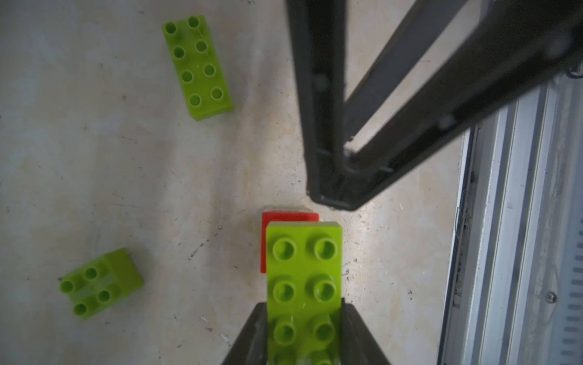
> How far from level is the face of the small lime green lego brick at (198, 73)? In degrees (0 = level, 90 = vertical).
1°
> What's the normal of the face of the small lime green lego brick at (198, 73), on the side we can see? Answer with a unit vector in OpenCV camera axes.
x=0.10, y=0.00, z=-1.00
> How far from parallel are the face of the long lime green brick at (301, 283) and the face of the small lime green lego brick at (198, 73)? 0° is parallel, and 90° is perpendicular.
8°
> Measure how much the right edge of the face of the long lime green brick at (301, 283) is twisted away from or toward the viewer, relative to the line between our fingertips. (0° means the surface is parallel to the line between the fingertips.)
1° toward the viewer
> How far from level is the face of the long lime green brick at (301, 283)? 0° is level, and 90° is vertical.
8°
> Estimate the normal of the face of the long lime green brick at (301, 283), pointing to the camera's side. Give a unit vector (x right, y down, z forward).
x=-0.04, y=-0.04, z=-1.00
